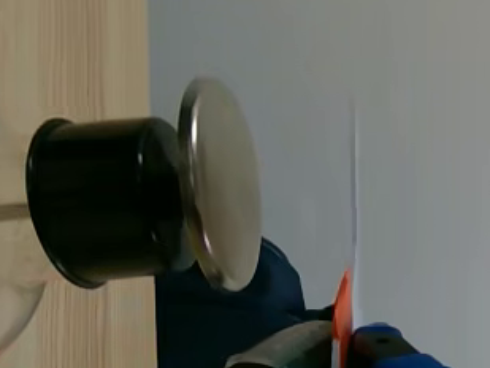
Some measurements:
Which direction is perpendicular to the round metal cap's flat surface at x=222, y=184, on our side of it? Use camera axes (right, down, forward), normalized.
x=0.95, y=-0.10, z=-0.28
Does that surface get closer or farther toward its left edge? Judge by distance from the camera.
Closer.
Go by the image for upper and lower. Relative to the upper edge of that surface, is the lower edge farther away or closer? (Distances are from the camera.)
Closer.
